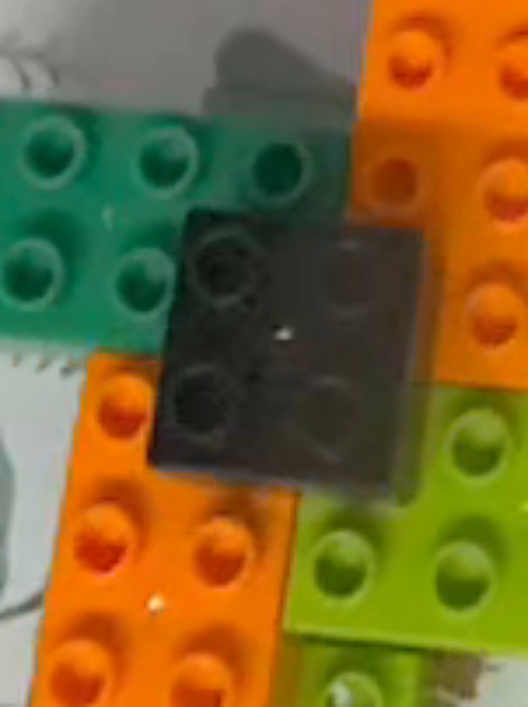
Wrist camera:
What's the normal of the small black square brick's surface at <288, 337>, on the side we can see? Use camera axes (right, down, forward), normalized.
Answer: [-0.16, -0.22, -0.96]
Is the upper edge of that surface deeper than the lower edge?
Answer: Yep.
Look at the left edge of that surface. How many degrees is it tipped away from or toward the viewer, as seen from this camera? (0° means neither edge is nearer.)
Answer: Away by 9°.
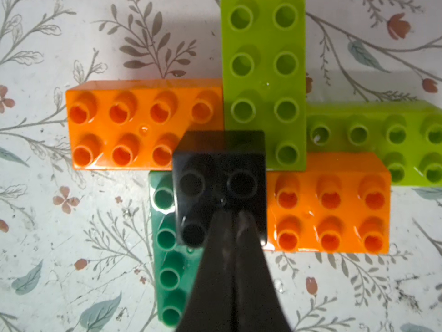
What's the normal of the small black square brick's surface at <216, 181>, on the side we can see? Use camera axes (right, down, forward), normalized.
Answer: [-0.11, 0.29, -0.95]
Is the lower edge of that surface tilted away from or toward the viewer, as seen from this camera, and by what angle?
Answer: Away by 19°.
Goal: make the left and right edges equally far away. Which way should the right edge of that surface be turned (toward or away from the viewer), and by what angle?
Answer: Turn it away from the viewer by 7°.
